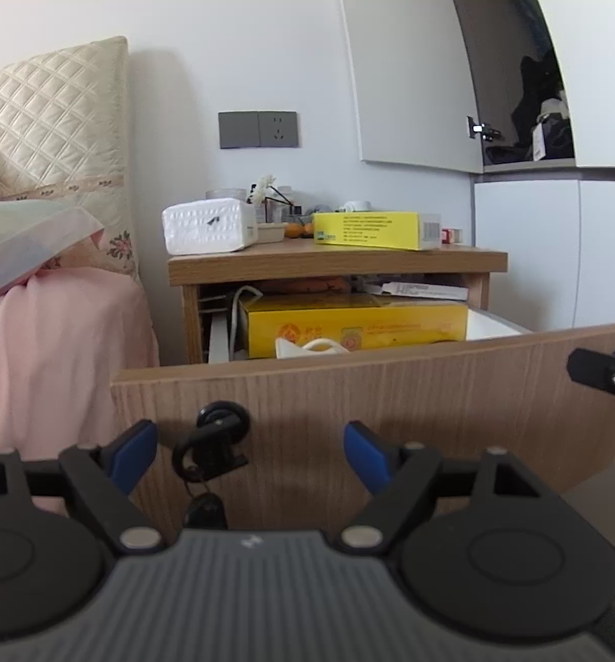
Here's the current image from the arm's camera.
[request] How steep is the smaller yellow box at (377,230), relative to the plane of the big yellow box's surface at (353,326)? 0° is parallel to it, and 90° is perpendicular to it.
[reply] 65 deg
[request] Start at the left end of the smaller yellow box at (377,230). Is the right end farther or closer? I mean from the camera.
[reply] closer
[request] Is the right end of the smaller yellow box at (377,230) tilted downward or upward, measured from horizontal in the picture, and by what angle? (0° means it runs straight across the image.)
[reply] 2 deg down
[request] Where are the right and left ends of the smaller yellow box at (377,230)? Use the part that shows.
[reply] (441,233) and (312,229)
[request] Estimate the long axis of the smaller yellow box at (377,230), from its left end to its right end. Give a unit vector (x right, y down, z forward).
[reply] [0.69, 0.19, -0.70]
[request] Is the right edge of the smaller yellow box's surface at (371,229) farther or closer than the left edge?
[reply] closer
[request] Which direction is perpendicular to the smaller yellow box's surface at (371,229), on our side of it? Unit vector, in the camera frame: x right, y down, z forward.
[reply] [-0.75, 0.19, -0.64]
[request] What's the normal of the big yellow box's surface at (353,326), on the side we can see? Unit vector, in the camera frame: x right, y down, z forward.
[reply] [0.32, 0.17, -0.93]
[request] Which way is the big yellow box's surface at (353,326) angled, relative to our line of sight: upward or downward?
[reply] down
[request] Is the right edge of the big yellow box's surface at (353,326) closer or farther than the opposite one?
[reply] farther
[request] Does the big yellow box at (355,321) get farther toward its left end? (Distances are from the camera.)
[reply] nope
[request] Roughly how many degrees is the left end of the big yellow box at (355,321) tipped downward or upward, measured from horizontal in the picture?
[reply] 1 deg up
